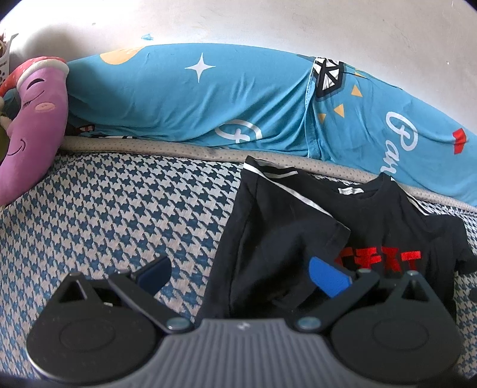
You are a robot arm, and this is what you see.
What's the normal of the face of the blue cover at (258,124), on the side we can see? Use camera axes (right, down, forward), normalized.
x=-0.13, y=0.41, z=-0.90
